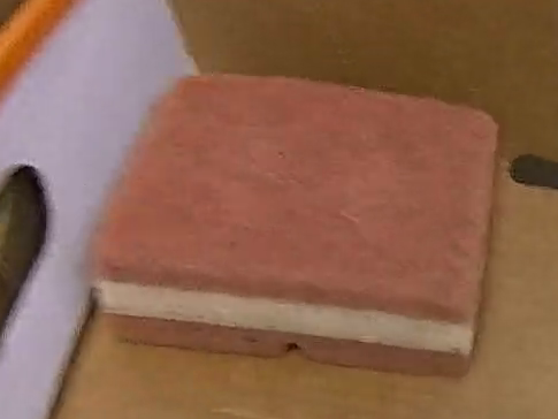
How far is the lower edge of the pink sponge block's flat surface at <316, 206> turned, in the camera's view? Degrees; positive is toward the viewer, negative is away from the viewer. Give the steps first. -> Normal (right, down, forward): x=-0.05, y=-0.65, z=-0.76
Result: 40
